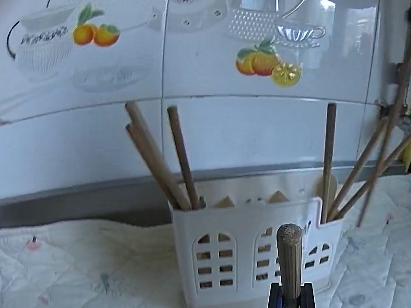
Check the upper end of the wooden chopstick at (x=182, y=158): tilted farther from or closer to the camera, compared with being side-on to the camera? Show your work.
Ends: upper (x=171, y=105); lower (x=196, y=209)
Axis, lower to upper (right, down, forward): x=-0.16, y=-0.81, z=-0.57
Result: closer
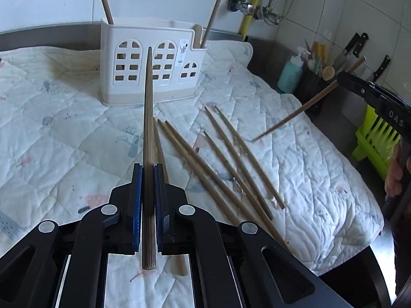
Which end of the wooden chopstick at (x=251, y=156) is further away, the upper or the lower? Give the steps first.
Ends: upper (x=214, y=106); lower (x=284, y=209)
Axis, lower to upper (right, down, forward): x=-0.40, y=-0.74, z=0.54
Result: upper
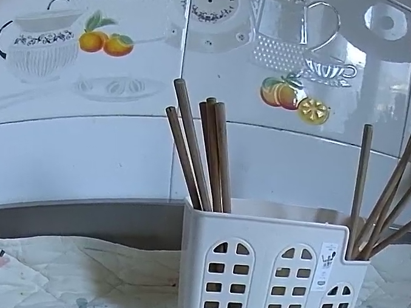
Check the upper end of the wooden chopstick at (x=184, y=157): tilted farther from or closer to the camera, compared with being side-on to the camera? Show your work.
Ends: upper (x=170, y=106); lower (x=198, y=210)
Axis, lower to upper (right, down, forward): x=-0.20, y=-0.90, z=-0.39
Result: closer
